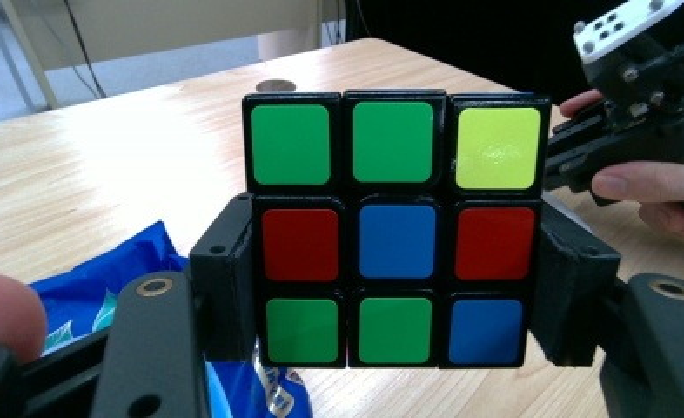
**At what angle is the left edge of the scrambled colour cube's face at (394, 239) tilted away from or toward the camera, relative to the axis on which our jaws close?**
3 degrees away

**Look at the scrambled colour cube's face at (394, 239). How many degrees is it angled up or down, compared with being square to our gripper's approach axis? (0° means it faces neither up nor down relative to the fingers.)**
10 degrees up

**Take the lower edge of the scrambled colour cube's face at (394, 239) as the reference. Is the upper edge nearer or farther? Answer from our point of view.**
nearer

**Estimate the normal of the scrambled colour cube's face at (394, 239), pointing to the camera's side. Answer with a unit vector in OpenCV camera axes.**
[-0.06, 0.13, -0.99]

